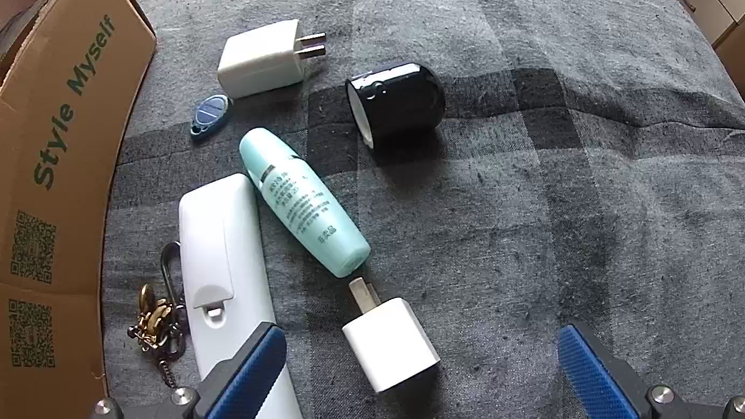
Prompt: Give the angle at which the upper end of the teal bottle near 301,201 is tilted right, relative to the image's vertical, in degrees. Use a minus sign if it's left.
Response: -38

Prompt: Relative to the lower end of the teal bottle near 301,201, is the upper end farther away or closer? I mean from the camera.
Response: Farther away.

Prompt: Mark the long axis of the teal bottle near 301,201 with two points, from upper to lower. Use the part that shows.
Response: 249,131 and 357,269

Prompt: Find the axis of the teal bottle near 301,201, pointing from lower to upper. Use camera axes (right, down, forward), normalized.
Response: [-0.63, -0.70, 0.33]

